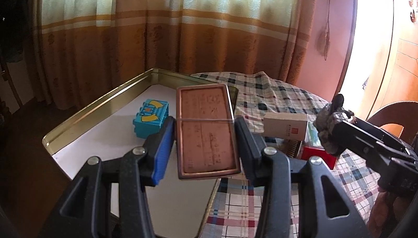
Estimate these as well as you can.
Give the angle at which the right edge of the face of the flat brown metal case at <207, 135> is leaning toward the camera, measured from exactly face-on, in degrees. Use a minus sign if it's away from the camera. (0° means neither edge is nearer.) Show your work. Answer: Normal (right, down, forward): (0.03, -0.40, -0.91)
Result: -1
